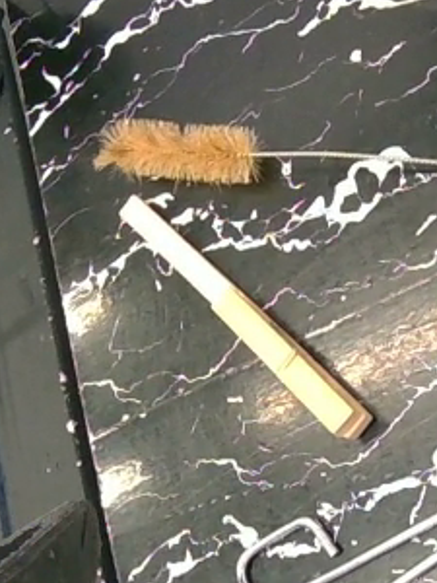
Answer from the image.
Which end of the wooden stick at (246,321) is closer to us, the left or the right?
Right
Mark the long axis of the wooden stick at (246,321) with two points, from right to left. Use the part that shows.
(360,433) and (126,202)
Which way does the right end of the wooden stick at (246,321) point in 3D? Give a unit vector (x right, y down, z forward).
[0.53, 0.52, -0.67]
